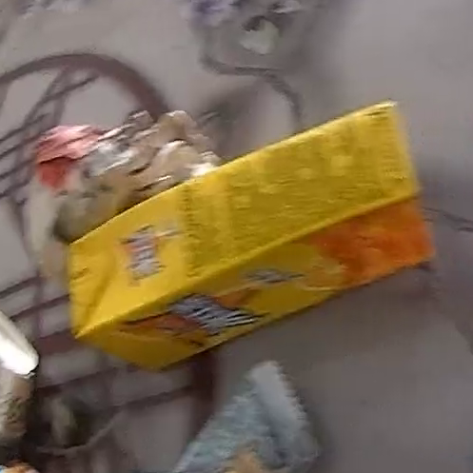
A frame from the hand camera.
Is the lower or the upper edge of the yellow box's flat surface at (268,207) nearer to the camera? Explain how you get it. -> Normal (right, down, forward): x=-0.41, y=-0.33, z=-0.85
Result: The lower edge
